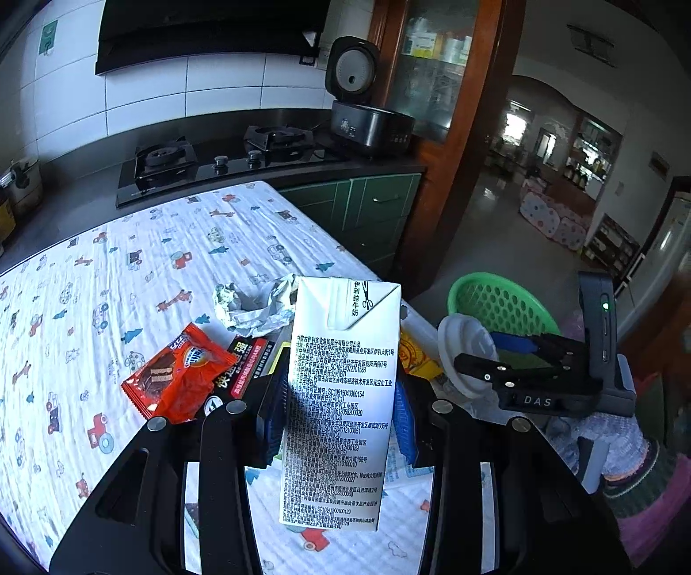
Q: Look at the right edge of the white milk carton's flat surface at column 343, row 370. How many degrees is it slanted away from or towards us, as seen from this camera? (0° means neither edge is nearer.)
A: 4° towards us.
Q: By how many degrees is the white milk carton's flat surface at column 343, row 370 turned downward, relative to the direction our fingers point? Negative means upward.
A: -34
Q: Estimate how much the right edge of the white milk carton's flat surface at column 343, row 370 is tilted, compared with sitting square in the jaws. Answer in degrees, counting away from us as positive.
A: -6
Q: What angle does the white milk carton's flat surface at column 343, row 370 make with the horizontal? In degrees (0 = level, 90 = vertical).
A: 32°.
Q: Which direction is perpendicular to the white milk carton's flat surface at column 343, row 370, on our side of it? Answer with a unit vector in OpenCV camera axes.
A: [-0.07, -0.31, -0.95]
